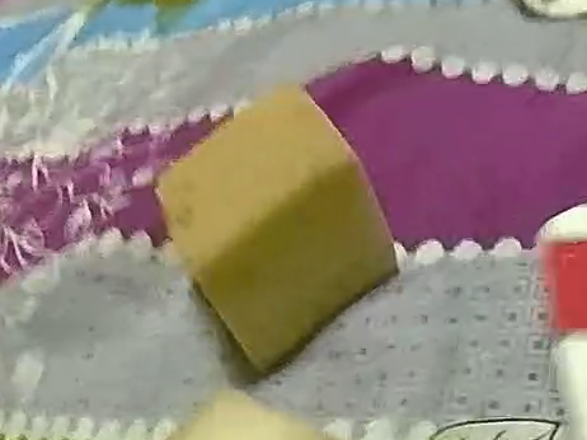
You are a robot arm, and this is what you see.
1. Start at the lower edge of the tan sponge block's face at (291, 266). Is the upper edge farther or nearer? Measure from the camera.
nearer
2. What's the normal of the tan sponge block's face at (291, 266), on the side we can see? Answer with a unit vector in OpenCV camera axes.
[0.32, 0.38, -0.87]
